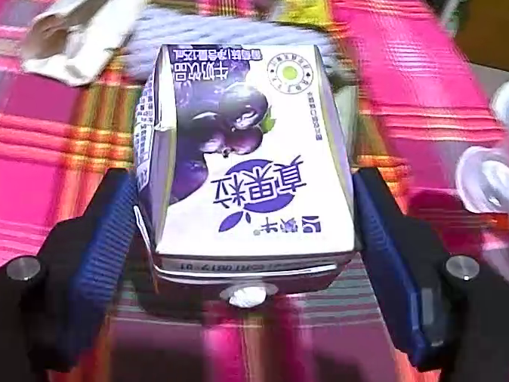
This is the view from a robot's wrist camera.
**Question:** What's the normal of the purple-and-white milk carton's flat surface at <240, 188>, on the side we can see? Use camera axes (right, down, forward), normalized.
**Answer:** x=0.09, y=-0.55, z=-0.83

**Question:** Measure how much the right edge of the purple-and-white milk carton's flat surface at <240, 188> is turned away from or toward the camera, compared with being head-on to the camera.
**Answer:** Away by 5°.

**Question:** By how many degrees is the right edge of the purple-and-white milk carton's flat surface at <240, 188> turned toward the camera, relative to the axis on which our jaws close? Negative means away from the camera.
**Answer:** -4

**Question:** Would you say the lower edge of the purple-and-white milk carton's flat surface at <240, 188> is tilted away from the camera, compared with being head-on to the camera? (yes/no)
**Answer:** No.

